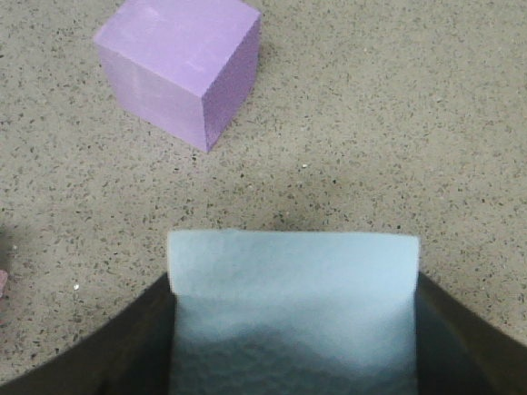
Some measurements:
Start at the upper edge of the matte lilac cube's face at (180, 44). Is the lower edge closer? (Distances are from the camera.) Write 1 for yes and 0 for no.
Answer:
1
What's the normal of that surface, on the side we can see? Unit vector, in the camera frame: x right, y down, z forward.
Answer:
x=0.07, y=-0.34, z=-0.94
